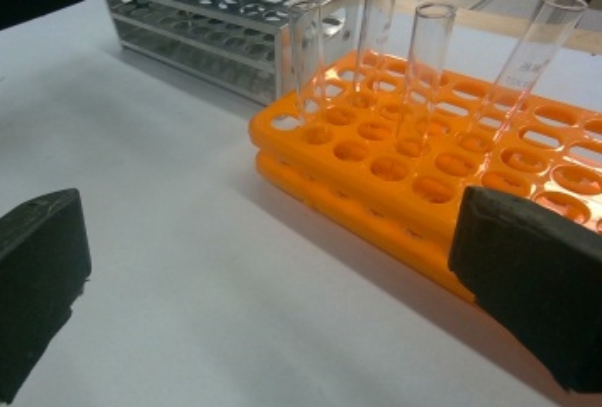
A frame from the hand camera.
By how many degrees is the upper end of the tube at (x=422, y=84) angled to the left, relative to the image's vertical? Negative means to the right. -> -12
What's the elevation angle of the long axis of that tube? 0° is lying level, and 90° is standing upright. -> 85 degrees
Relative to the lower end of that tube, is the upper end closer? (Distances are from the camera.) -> yes
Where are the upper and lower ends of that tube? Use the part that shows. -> (x=439, y=4) and (x=406, y=156)
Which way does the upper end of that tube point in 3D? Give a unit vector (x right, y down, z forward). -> [-0.05, -0.64, -0.76]
